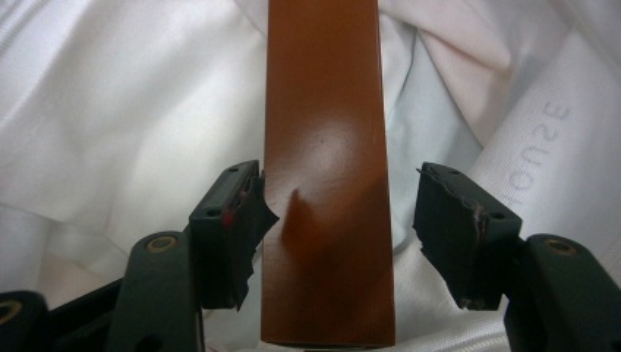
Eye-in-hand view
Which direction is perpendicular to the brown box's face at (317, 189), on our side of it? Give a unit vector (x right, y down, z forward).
x=-0.13, y=-0.20, z=-0.97
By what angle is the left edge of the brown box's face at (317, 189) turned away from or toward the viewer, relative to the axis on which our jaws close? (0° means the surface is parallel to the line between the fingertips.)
8 degrees away
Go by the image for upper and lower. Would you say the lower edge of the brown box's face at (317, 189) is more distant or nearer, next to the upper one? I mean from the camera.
nearer
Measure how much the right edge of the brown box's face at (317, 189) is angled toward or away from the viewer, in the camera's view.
7 degrees toward
